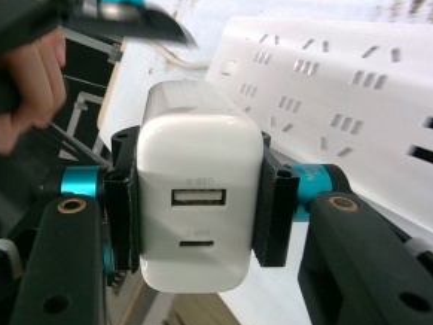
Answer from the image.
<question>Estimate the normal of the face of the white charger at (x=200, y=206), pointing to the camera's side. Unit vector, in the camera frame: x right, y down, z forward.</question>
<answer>(0.17, 0.32, -0.93)</answer>
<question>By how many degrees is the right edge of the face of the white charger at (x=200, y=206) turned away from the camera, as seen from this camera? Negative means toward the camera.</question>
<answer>8</answer>
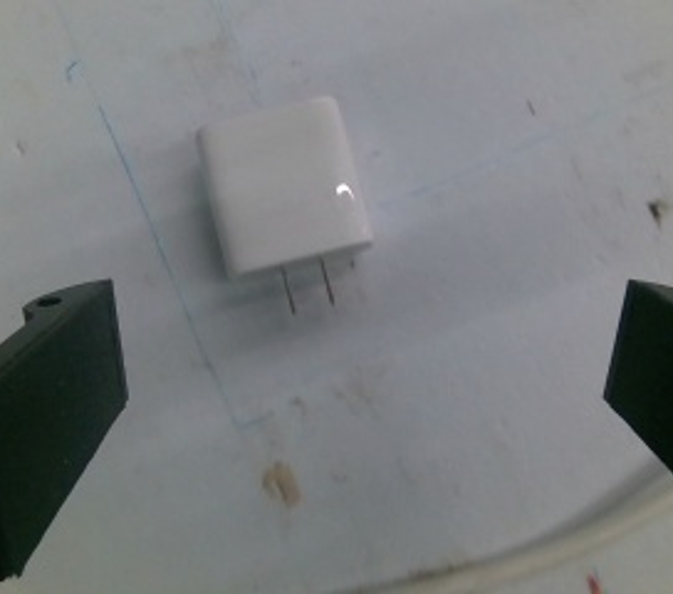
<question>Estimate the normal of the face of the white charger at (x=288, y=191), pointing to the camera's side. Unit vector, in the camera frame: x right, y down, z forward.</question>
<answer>(0.05, -0.08, -1.00)</answer>
